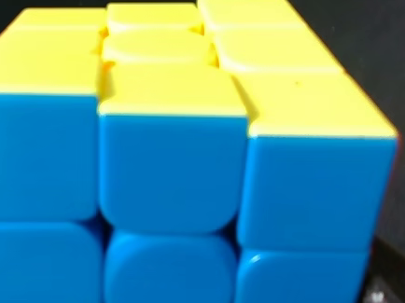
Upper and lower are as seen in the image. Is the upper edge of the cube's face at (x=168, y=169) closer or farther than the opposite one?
Closer.
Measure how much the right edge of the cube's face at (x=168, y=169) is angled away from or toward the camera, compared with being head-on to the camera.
2 degrees away.
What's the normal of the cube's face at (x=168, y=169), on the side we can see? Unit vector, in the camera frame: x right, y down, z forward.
[0.09, 0.49, -0.86]
